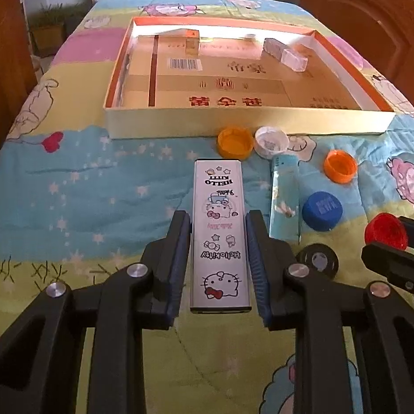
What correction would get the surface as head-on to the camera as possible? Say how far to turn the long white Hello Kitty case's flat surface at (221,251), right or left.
0°
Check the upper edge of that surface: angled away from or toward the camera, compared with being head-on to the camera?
away
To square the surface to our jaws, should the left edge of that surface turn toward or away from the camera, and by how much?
turn it toward the camera by 2°
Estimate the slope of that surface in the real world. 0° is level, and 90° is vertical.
11°
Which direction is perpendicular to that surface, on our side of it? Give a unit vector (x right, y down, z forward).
(-0.05, -0.42, -0.91)
